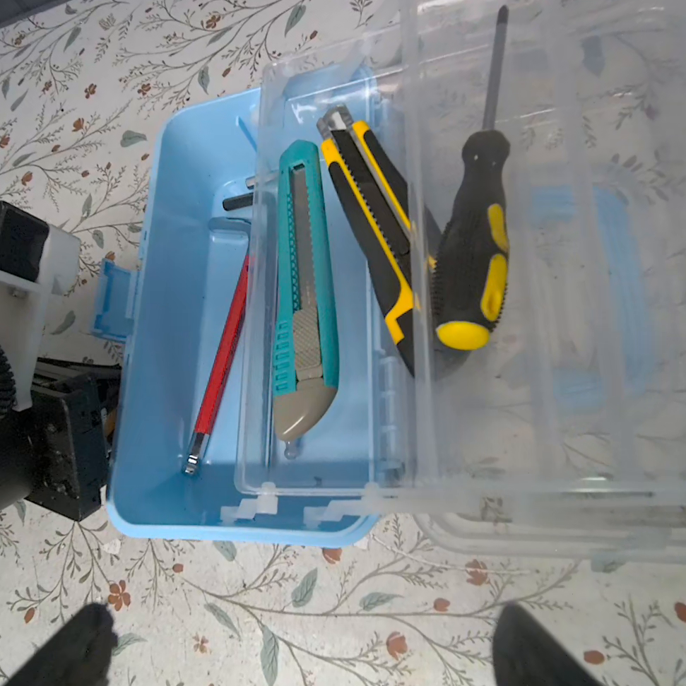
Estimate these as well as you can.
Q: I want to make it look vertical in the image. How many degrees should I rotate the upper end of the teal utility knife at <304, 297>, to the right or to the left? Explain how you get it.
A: Ends: upper <299, 140>; lower <308, 442>
Result: Turn it right by 2°
